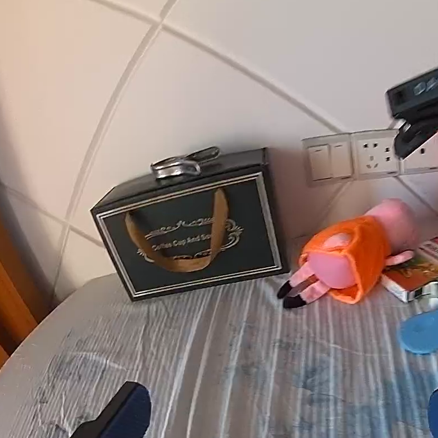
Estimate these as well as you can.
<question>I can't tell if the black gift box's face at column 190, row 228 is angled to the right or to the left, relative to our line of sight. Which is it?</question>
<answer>left</answer>
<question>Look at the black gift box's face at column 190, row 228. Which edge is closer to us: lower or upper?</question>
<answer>upper</answer>
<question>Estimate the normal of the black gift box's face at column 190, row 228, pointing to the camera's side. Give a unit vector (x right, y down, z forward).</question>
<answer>x=-0.09, y=0.40, z=-0.91</answer>
